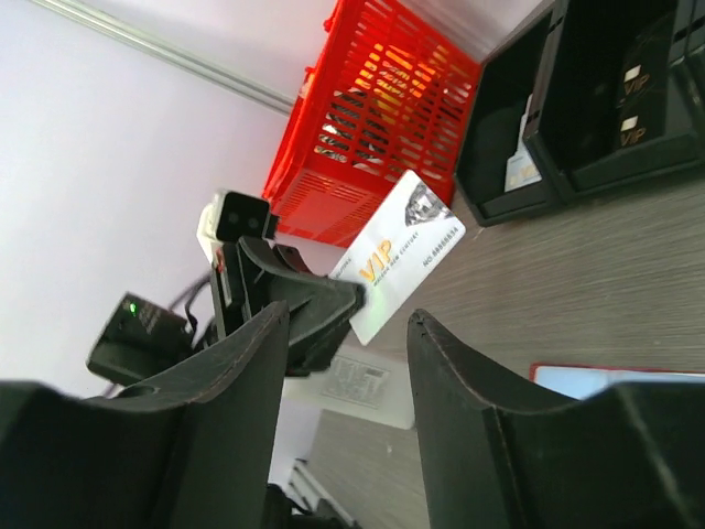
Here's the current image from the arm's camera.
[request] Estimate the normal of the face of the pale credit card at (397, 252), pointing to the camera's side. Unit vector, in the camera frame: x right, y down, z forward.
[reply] [-0.75, -0.15, -0.64]
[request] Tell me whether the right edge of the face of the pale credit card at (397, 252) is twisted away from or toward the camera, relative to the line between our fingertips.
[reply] toward
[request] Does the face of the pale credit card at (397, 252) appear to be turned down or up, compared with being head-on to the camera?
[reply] up
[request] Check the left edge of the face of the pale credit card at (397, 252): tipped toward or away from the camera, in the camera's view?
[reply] away
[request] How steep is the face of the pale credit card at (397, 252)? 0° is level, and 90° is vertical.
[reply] 26°
